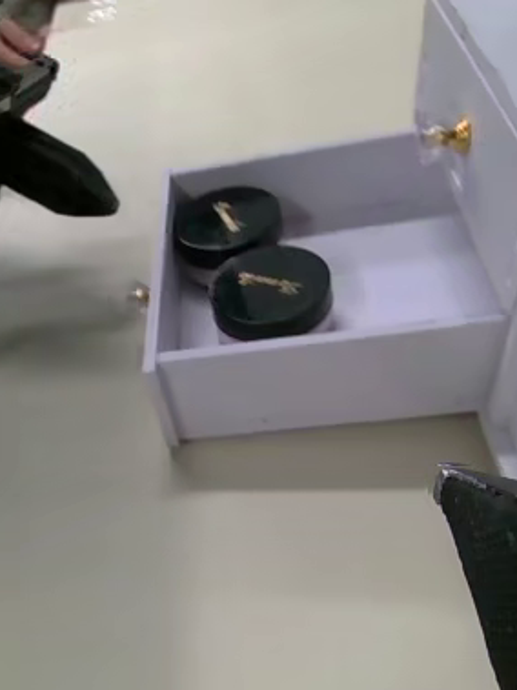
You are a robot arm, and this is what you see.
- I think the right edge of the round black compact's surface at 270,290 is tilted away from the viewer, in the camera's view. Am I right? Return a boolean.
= False
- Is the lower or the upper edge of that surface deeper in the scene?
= Upper
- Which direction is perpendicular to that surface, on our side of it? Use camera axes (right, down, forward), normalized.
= x=-0.16, y=-0.67, z=-0.73
